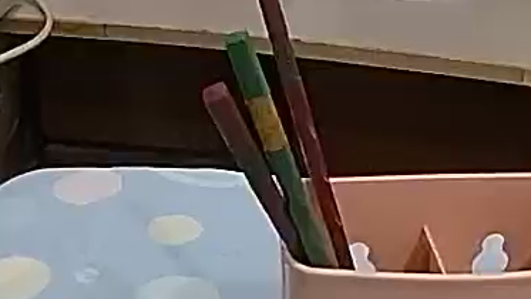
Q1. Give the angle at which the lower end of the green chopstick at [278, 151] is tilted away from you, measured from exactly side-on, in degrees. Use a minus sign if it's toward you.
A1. 27

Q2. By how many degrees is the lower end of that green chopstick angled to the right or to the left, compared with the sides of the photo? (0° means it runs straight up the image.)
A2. 21 degrees right

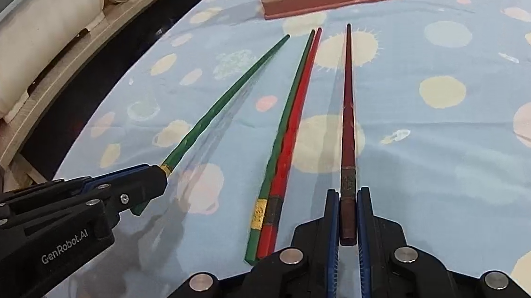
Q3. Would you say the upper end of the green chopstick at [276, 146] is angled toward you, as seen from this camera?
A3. no

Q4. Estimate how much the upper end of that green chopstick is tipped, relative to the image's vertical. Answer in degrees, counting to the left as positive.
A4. -16

